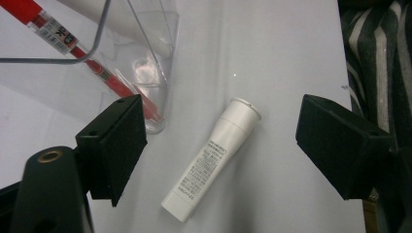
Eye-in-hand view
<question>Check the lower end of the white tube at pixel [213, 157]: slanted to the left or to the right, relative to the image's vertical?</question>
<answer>To the left.</answer>
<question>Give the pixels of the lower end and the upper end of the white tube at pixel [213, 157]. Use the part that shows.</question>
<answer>[173, 214] and [250, 104]</answer>
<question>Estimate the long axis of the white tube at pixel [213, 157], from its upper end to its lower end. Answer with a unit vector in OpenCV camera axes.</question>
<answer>(-0.59, 0.79, -0.16)</answer>
